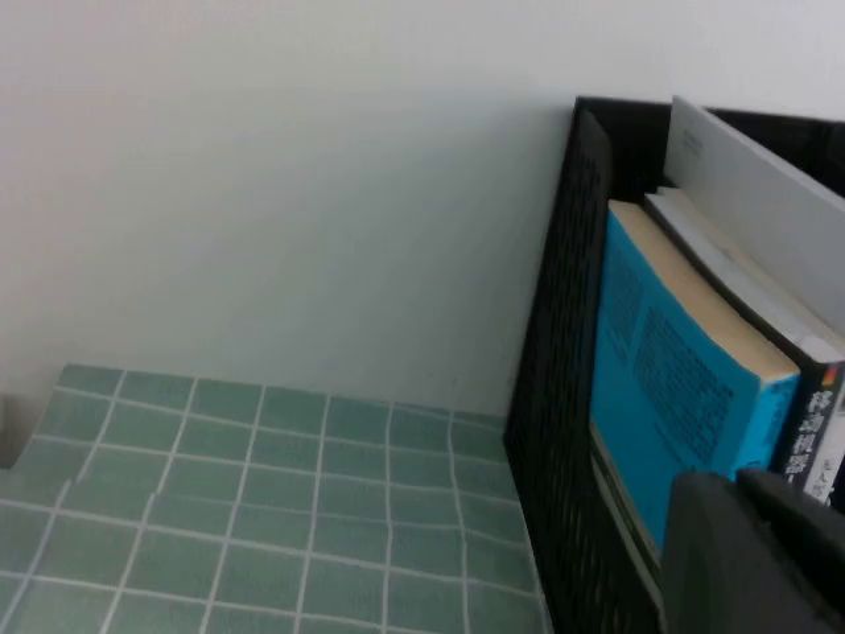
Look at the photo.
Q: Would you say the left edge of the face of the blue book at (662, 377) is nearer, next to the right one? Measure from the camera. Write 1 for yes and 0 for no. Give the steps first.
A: Normal (right, down, forward): (-0.99, -0.01, -0.17)
Result: 0
